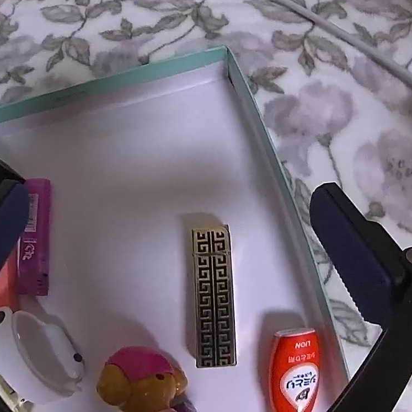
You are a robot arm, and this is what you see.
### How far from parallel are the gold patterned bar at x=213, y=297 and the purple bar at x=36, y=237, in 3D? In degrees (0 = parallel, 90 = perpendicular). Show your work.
Ends: upper x=208, y=227; lower x=217, y=367
Axis, lower to upper (right, down, forward): [-0.08, -0.96, 0.26]
Other ends: upper x=44, y=178; lower x=31, y=296
Other axis, lower to upper: [-0.06, -0.96, 0.28]
Result: 2°

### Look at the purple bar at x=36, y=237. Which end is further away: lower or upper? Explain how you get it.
Ends: lower x=31, y=296; upper x=44, y=178
Axis, upper to lower (right, down, forward): [0.06, 0.96, -0.28]
Result: upper

